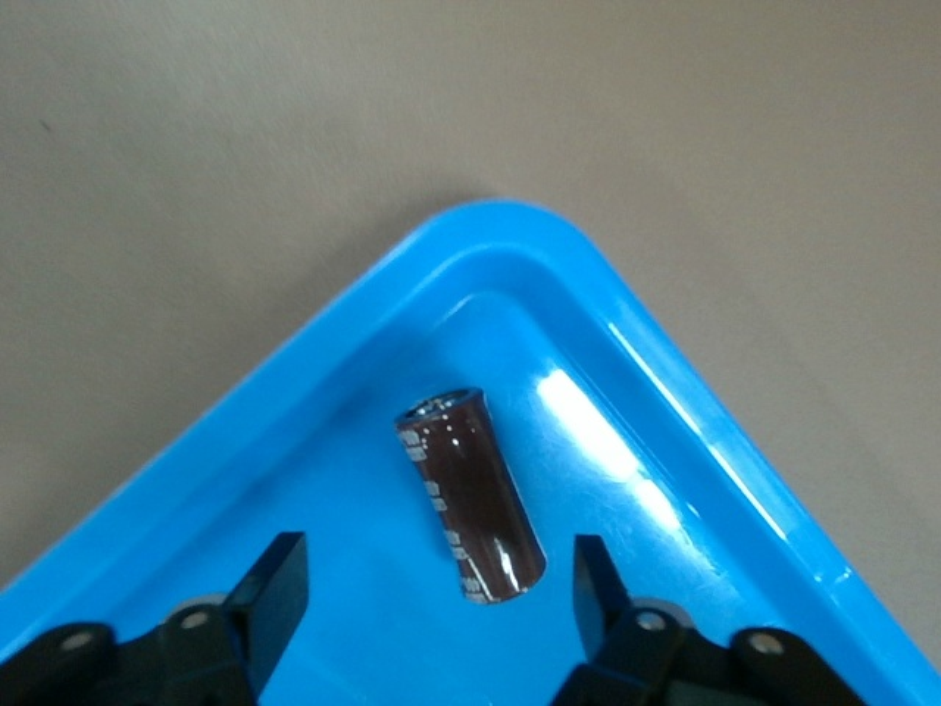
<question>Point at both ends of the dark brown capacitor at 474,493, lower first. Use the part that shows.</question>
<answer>514,598 and 436,395</answer>
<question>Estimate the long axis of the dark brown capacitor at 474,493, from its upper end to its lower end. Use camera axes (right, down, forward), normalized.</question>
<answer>x=0.34, y=0.93, z=0.12</answer>
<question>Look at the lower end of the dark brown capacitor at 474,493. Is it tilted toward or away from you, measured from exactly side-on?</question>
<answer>away from me</answer>
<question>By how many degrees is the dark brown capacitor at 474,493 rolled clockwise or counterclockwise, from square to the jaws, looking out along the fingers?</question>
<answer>counterclockwise by 19°</answer>
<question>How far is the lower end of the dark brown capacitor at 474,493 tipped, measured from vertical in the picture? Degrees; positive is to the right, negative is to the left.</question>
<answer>21</answer>
